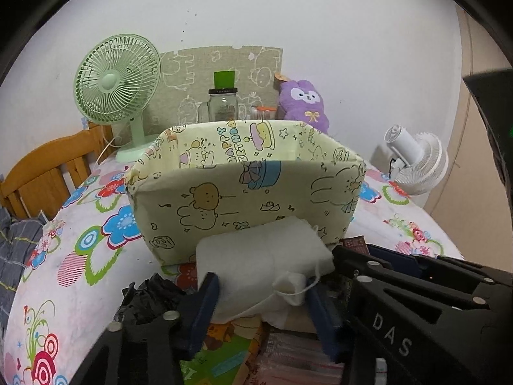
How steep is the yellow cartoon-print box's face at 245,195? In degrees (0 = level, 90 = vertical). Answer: 89 degrees
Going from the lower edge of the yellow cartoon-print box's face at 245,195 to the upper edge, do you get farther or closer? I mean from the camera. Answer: closer
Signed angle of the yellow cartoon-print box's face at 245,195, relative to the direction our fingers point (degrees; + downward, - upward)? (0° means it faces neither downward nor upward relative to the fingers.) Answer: 28
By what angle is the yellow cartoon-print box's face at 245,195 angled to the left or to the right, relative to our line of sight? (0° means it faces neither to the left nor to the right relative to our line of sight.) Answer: right by 11 degrees
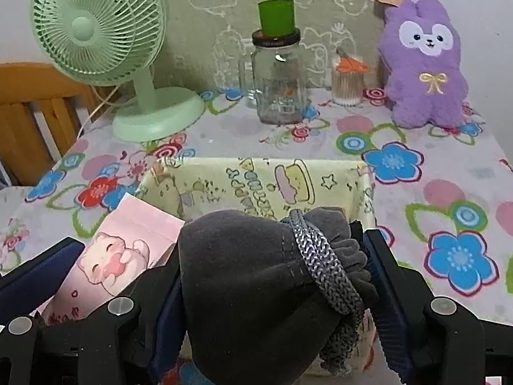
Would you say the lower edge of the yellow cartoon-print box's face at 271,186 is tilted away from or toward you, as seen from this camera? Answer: away
